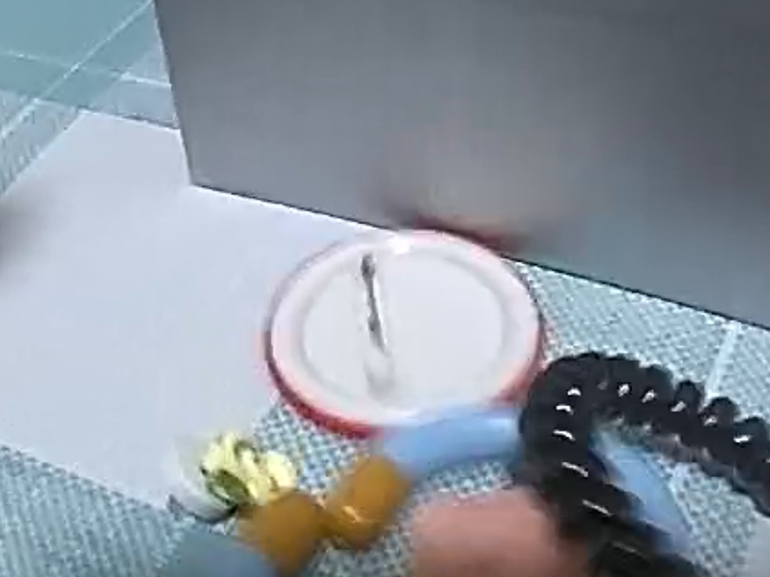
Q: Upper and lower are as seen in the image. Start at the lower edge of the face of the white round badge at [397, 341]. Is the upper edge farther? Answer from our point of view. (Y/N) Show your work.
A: Normal (right, down, forward): [-0.09, -0.74, -0.67]
Result: Y
